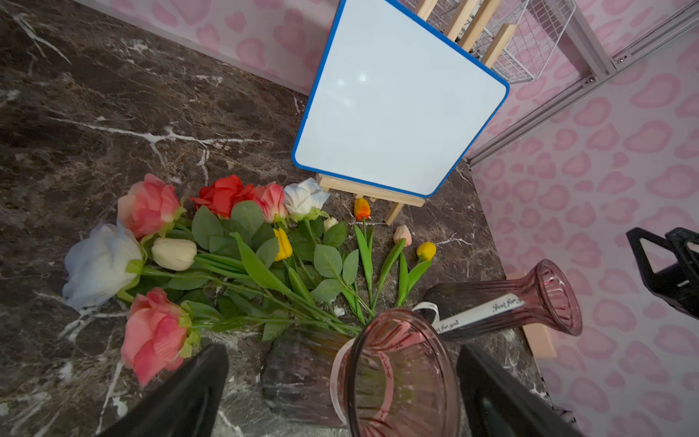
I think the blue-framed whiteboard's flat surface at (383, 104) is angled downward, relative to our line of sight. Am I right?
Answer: yes
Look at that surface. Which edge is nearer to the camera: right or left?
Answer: the left edge
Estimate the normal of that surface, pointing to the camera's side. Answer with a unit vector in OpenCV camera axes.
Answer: (0.23, 0.69, -0.69)
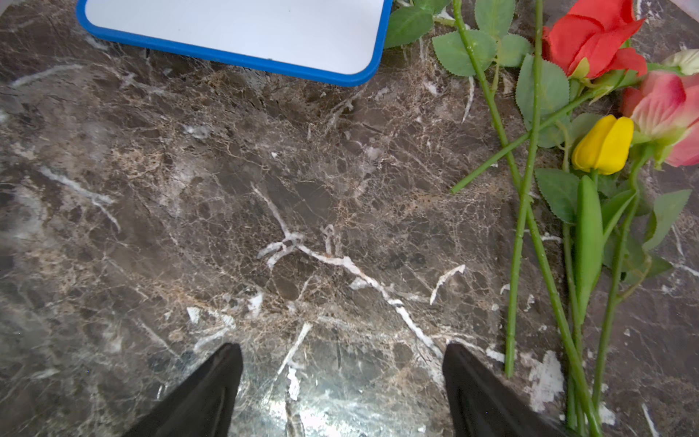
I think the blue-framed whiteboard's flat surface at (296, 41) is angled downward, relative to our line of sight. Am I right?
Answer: no
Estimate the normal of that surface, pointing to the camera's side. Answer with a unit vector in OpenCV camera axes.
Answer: (0.00, -0.17, -0.99)
